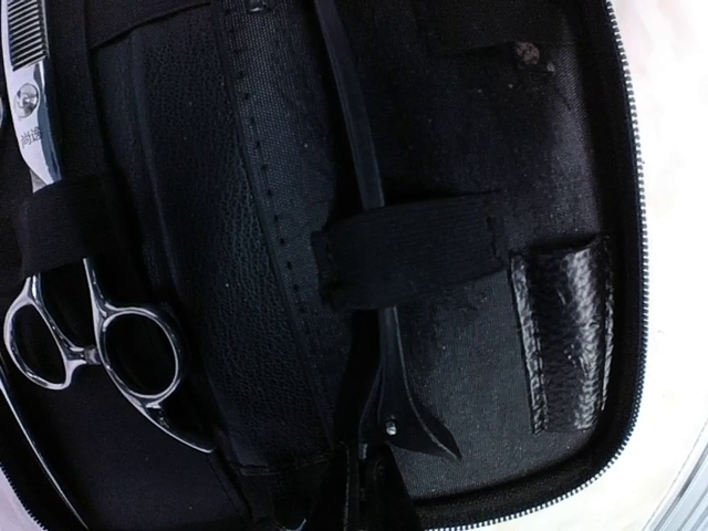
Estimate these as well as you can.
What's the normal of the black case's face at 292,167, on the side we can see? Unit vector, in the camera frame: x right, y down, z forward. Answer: x=0.06, y=0.20, z=-0.98
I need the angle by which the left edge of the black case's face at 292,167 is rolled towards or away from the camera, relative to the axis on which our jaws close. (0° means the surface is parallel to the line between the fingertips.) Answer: 3° towards the camera
